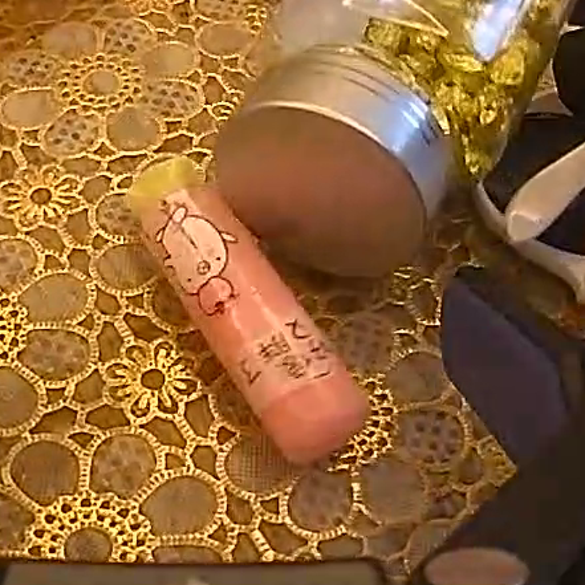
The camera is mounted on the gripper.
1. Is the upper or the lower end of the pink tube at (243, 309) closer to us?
Lower.
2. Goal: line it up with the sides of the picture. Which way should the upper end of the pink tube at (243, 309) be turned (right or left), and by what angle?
Turn it right by 33°.
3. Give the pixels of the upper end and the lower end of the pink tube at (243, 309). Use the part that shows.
(149, 165) and (338, 451)
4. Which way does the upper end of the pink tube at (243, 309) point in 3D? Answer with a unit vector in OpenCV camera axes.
x=-0.53, y=-0.76, z=0.37
